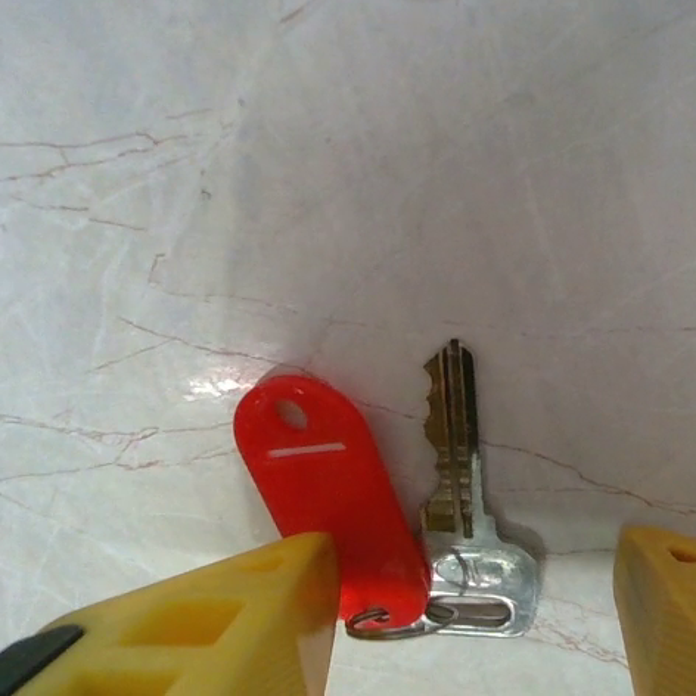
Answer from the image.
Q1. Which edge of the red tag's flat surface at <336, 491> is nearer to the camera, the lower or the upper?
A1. the upper edge

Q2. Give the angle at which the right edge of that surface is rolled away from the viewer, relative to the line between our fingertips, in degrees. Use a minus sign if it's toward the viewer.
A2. -4

